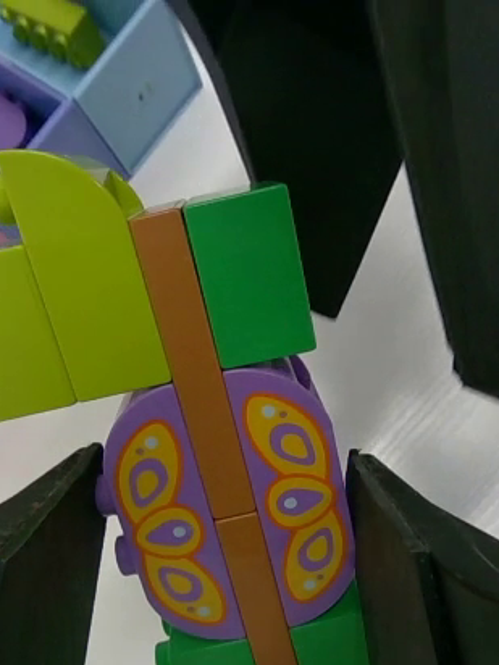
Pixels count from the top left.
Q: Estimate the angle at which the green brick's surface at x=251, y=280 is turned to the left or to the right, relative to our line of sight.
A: right by 7 degrees
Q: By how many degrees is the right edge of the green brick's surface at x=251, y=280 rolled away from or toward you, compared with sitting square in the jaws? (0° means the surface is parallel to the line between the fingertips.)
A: away by 7 degrees
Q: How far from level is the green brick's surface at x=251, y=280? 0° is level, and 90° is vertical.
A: 33 degrees
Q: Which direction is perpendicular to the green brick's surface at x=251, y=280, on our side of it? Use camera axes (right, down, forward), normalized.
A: (0.12, 0.17, -0.98)
